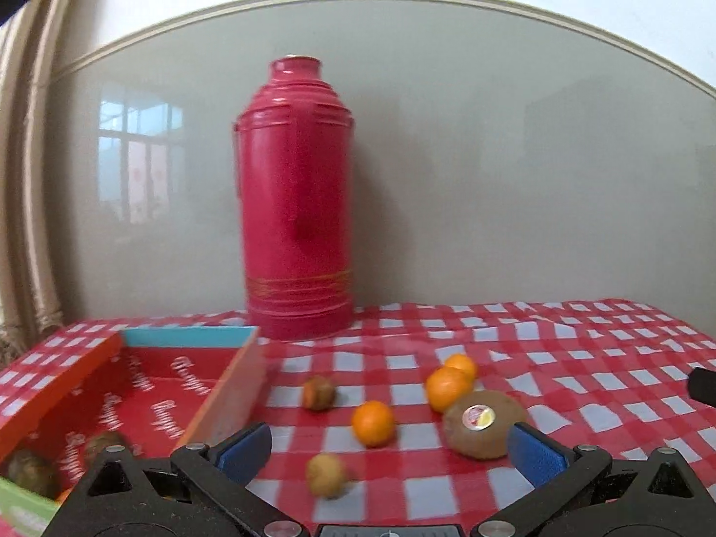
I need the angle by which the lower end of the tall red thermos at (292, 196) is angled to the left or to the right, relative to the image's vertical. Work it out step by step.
Ends: lower (302, 340); upper (293, 55)
Result: 2° right
